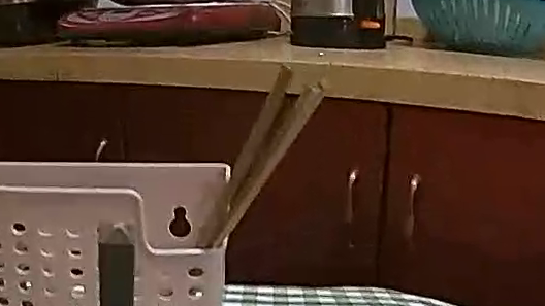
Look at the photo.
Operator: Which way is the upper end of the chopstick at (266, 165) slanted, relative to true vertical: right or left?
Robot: Right
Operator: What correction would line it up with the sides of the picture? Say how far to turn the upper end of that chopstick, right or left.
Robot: Turn it 32° left
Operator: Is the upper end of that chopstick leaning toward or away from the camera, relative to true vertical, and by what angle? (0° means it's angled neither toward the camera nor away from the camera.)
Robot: 20° toward
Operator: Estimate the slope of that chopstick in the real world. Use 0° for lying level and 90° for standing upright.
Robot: 57°
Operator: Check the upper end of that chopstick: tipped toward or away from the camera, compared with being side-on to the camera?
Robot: Toward
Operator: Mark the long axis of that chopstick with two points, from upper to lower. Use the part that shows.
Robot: (318, 82) and (213, 247)
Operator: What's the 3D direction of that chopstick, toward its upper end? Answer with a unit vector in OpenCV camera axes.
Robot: [0.47, -0.74, -0.48]
